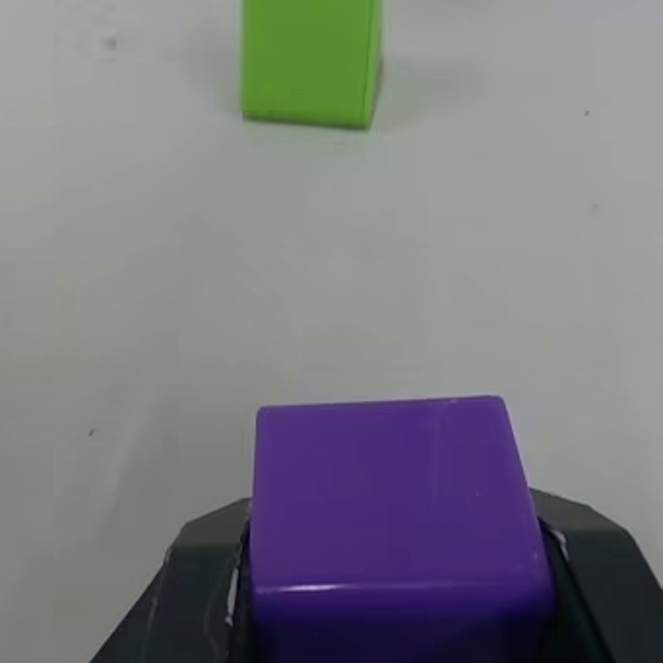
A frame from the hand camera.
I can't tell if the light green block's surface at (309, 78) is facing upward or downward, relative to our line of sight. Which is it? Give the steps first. Normal (right, down, forward): x=-0.14, y=0.52, z=-0.84
Result: down
